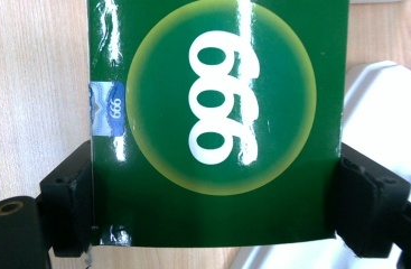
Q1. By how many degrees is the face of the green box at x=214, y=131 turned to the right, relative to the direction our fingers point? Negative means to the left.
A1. 1

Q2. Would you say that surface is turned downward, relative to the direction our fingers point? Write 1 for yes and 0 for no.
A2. 0

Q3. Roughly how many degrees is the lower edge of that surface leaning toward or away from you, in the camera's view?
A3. 5° away from me

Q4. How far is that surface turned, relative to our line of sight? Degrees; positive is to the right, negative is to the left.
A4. 7

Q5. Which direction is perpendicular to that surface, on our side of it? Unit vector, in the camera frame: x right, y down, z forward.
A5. x=0.09, y=0.10, z=-0.99

